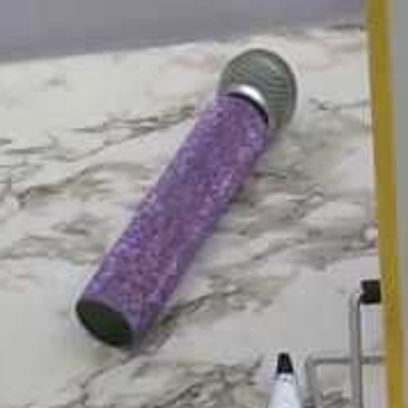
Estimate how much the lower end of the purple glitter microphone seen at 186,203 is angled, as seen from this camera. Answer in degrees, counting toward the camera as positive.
44

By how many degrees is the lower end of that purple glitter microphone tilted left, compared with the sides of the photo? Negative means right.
32

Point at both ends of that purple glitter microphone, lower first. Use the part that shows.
100,339 and 279,57

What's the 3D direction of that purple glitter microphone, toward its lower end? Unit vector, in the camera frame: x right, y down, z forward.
[-0.40, 0.60, -0.69]

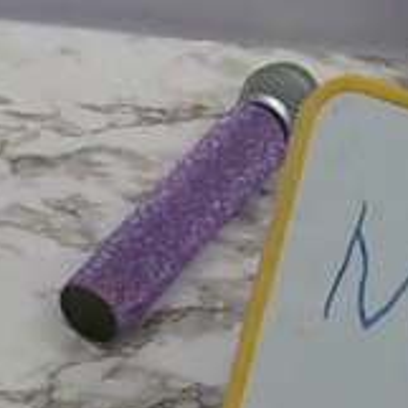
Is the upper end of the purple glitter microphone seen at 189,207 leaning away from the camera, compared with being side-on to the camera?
yep

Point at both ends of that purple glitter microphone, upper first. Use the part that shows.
307,71 and 79,334

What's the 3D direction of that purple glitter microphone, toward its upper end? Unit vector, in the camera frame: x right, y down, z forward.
[0.45, -0.50, 0.74]

